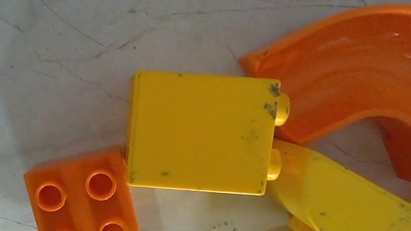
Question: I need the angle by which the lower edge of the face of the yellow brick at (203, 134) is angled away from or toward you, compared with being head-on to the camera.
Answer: away by 5°

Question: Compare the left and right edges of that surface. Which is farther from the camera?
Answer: right

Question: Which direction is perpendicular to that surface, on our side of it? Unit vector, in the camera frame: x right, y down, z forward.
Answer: (0.21, 0.03, -0.98)

